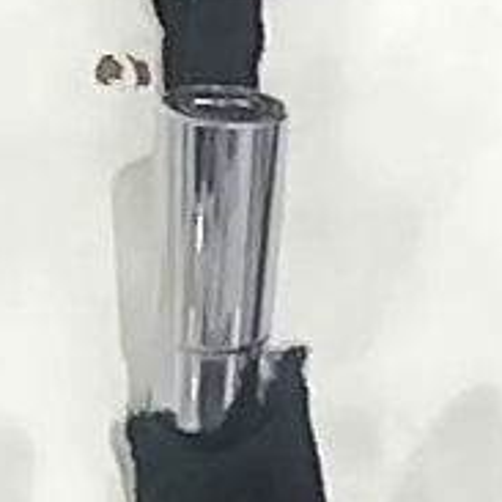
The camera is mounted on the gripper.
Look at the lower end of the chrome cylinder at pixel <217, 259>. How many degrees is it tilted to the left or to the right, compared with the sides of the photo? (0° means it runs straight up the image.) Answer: to the left by 1 degree
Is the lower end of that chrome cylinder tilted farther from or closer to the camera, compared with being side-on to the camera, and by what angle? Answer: farther from the camera by 16 degrees
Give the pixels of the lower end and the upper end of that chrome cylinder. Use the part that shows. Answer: <213, 432> and <220, 87>
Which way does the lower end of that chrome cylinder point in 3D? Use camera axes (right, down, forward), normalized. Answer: (-0.03, 0.96, 0.27)
